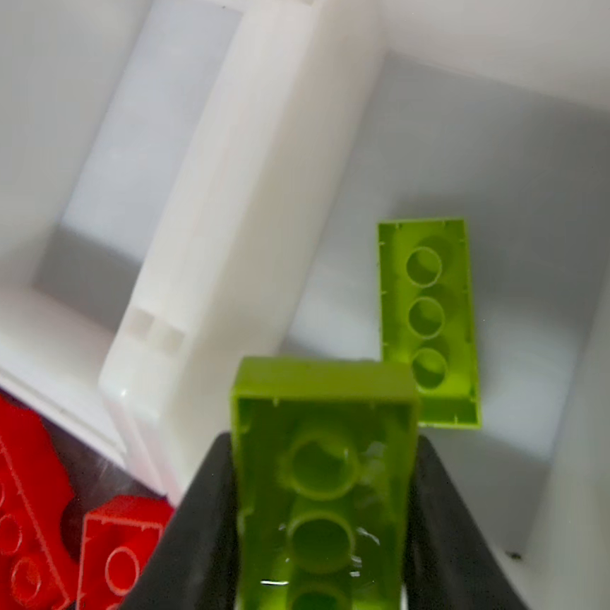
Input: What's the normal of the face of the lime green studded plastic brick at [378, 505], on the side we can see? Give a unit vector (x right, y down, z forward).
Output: [-0.07, 0.31, -0.95]
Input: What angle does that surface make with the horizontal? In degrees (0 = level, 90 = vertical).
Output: 21 deg
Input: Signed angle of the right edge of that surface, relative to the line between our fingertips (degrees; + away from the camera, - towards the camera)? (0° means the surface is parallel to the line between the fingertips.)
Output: -3
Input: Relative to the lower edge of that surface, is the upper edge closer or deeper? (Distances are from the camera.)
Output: Closer
